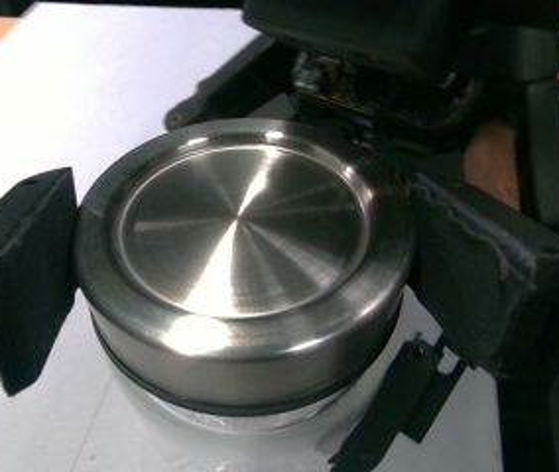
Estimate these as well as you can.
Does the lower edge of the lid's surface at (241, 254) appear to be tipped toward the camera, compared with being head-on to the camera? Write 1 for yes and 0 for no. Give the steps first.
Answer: Normal (right, down, forward): (0.04, -0.62, -0.78)
Result: 1
